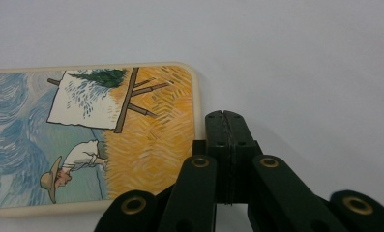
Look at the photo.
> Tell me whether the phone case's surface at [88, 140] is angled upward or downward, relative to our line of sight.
Up
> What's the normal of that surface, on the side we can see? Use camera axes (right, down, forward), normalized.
(-0.01, -0.42, -0.91)
